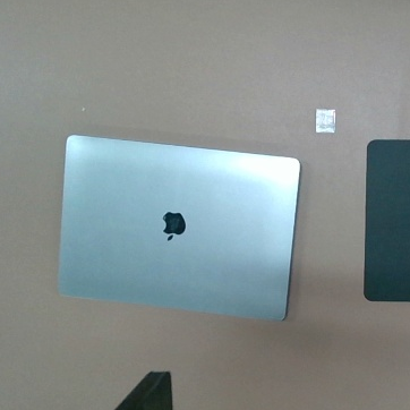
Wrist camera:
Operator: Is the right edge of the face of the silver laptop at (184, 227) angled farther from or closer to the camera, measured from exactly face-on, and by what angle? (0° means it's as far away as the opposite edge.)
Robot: Closer to the camera by 20°
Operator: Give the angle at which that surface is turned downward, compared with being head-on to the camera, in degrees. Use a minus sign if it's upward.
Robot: 6
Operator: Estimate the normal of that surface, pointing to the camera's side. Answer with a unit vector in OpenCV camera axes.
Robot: [-0.30, 0.06, -0.95]
